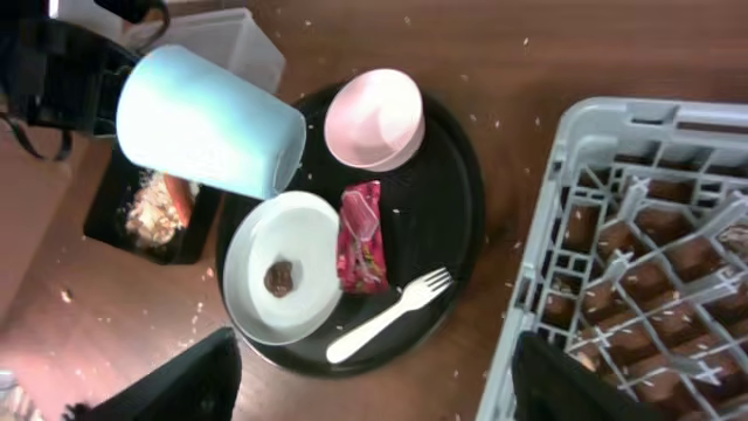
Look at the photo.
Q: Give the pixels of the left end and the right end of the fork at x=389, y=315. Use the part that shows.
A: x=327, y=359 and x=449, y=273
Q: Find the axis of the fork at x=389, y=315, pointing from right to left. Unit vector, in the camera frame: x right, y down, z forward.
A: x=-0.76, y=0.61, z=0.21
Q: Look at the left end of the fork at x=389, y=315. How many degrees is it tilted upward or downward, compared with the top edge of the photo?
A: 35 deg down
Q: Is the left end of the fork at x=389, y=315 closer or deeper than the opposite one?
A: deeper
